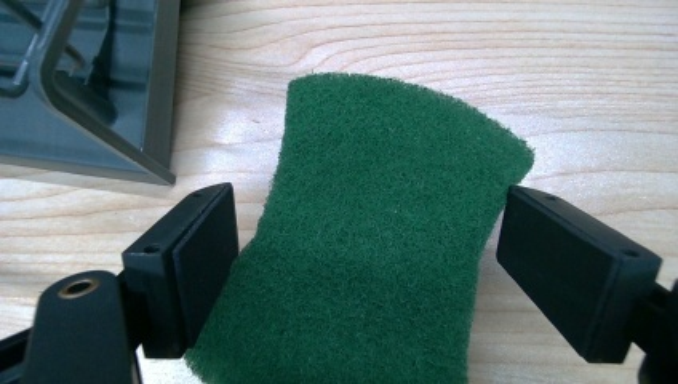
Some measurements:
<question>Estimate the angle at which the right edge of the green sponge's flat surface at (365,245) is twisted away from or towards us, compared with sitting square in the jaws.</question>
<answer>towards us by 3 deg</answer>
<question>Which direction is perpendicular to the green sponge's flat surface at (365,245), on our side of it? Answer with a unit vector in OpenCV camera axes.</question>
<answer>(-0.04, -0.28, -0.96)</answer>
